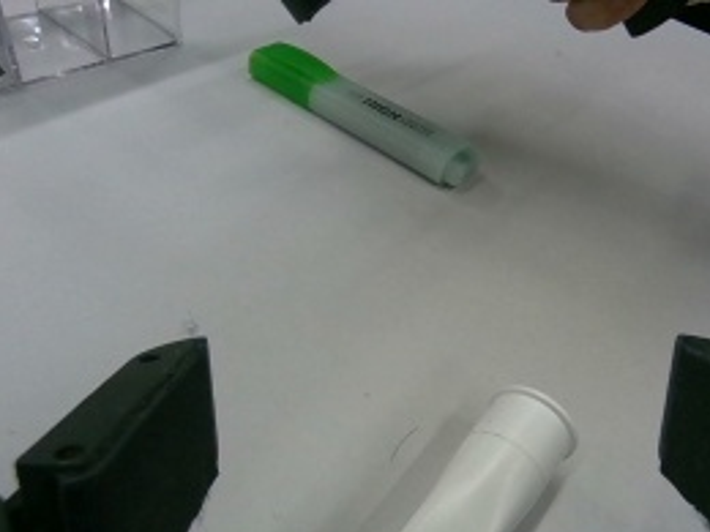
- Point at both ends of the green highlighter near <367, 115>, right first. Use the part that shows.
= <471, 176> and <254, 49>
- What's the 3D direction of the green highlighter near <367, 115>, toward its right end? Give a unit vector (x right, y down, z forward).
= (0.76, 0.52, -0.40)
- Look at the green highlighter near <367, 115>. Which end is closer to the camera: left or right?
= the right end
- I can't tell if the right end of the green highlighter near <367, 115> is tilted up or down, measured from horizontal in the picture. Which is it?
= down
